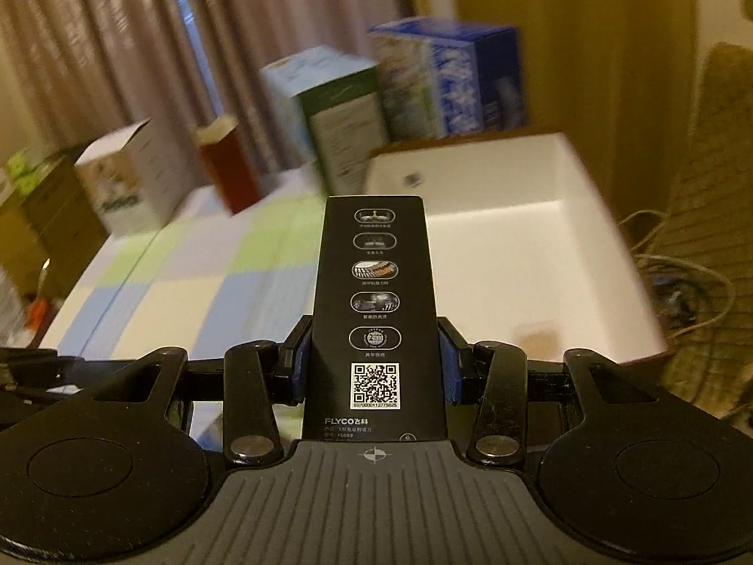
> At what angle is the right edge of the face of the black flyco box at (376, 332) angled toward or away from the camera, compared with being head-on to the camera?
3° toward the camera
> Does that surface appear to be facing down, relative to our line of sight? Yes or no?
no
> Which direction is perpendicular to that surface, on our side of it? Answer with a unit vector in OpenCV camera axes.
x=-0.04, y=-0.65, z=-0.76
